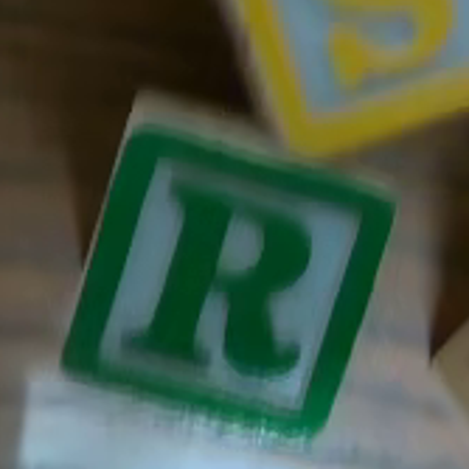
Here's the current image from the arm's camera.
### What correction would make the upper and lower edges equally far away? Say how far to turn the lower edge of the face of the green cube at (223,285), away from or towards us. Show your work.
Normal (right, down, forward): x=0.07, y=0.26, z=-0.96
Result: turn it towards us by 18 degrees

